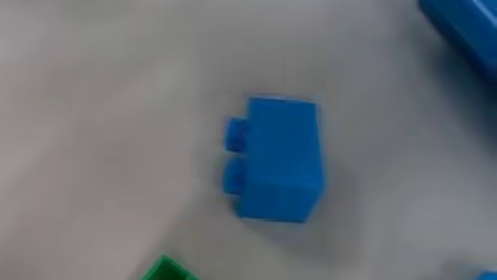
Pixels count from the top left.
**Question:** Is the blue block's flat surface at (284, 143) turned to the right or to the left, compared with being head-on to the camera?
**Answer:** Right

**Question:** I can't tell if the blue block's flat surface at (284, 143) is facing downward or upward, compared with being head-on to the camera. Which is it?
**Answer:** Up

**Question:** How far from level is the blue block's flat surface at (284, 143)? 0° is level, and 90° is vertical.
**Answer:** 8°

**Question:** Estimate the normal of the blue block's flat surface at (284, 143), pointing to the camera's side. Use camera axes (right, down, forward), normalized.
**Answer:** (0.32, -0.63, -0.71)

